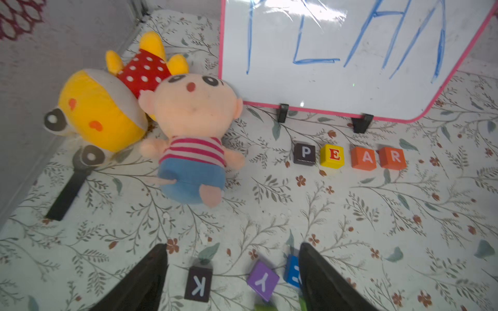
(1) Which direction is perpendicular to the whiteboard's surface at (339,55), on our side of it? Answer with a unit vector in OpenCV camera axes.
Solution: x=-0.02, y=0.52, z=-0.86
